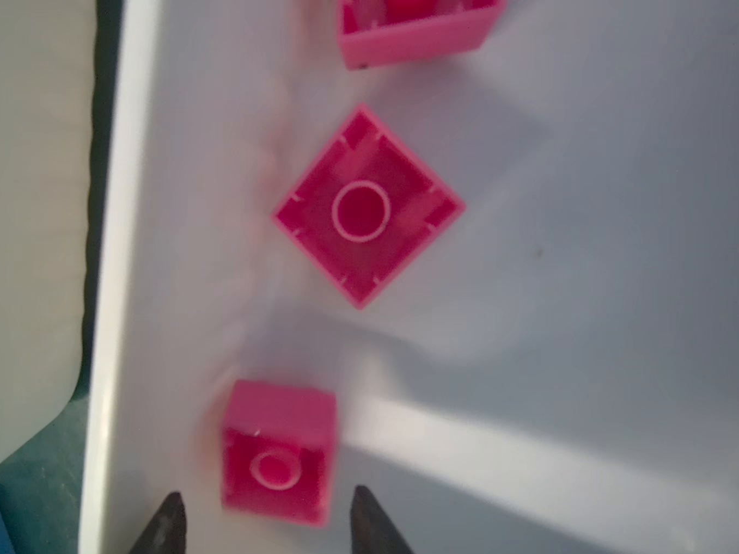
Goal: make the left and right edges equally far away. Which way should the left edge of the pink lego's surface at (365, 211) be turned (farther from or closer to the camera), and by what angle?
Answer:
0 deg.
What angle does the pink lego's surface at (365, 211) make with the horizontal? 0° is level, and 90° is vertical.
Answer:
3 deg.
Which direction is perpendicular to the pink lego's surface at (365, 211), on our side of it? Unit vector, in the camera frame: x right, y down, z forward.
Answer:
x=0.01, y=0.14, z=-0.99
